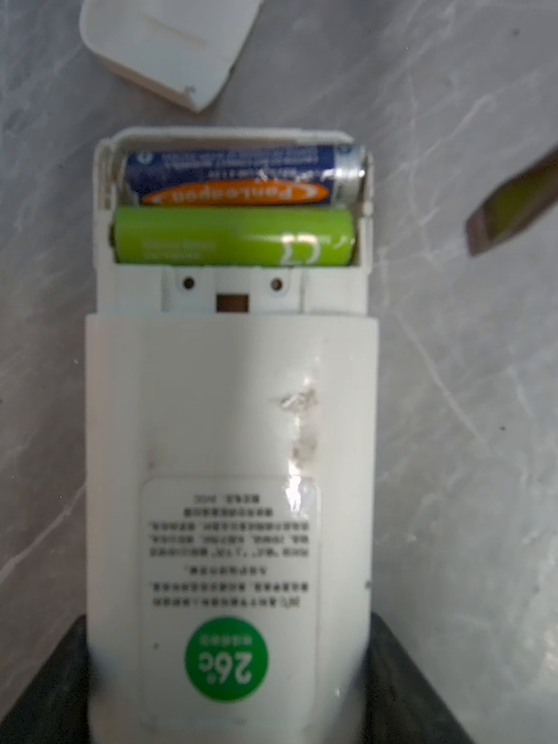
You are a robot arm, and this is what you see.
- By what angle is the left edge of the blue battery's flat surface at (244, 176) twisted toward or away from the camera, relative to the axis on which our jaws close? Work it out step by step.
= Normal (right, down, forward): x=0.07, y=-0.13, z=-0.99
Line between the fingertips: x=0.99, y=0.00, z=0.12
Result: Away from the camera by 3 degrees
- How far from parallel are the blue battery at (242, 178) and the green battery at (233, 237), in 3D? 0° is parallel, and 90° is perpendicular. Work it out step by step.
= Ends: right (364, 177); left (121, 178)
Axis, left to right (right, down, forward): x=1.00, y=0.01, z=0.07
Other ends: right (354, 239); left (113, 235)
Other axis, left to right: x=1.00, y=0.03, z=0.05
Result: 1 degree
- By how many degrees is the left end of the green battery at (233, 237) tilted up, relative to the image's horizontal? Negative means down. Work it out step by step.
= Ends: left (113, 235); right (354, 239)
Result: 1
